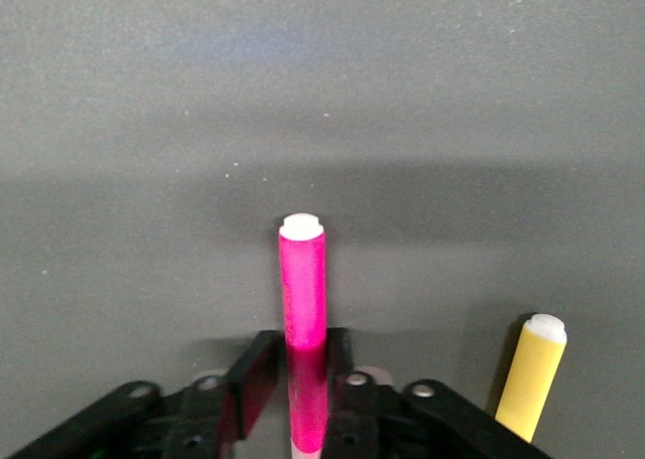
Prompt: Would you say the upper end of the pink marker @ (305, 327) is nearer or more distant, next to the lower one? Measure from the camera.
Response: Nearer.

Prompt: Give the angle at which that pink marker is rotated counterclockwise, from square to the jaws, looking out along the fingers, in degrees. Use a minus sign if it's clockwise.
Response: 0

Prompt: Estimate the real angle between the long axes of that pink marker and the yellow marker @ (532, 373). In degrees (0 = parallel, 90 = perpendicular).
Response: 7°.

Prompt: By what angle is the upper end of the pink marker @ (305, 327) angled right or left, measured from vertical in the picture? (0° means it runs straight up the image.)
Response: Left by 3°.

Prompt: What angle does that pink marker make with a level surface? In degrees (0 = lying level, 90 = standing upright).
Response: 2°.

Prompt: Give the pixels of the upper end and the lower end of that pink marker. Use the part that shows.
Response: (299, 213) and (311, 458)

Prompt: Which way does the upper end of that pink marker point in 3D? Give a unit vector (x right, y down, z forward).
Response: x=-0.03, y=-0.94, z=-0.34

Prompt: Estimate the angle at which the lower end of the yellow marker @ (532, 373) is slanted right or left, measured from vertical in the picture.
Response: Left by 17°.

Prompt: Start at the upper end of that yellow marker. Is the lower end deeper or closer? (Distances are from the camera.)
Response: Deeper.

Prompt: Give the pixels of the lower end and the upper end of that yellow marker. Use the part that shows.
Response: (513, 434) and (549, 315)

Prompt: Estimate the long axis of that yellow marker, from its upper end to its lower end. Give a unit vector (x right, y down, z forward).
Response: x=-0.10, y=0.95, z=0.31

